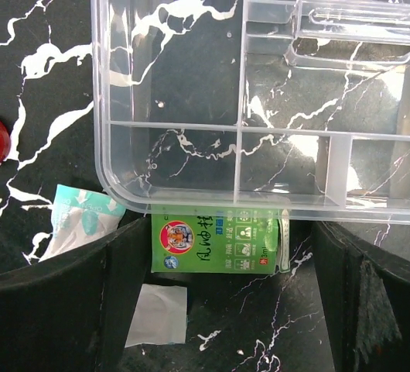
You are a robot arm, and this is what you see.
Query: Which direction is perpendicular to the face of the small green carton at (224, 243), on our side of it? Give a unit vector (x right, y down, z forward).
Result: x=-0.11, y=0.20, z=-0.97
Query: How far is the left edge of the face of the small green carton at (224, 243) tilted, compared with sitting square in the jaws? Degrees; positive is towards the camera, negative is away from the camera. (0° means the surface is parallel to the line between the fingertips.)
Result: 0
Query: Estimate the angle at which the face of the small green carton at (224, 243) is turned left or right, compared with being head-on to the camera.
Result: left by 3 deg
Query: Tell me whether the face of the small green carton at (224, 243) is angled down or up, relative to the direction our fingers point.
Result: up
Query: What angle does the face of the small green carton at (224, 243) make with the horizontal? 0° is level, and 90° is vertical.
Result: 2 deg
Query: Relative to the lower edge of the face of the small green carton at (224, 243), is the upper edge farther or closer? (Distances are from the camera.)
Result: closer
